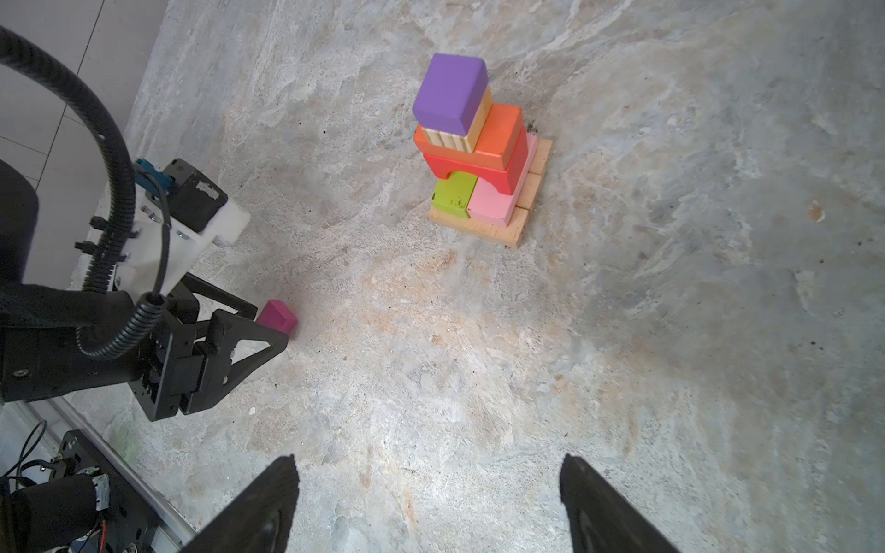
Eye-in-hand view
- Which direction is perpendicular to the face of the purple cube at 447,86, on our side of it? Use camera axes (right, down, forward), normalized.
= (-0.29, -0.18, -0.94)
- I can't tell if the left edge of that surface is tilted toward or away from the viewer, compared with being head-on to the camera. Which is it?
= Away from the viewer.
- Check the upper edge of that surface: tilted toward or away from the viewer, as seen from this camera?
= Away from the viewer.
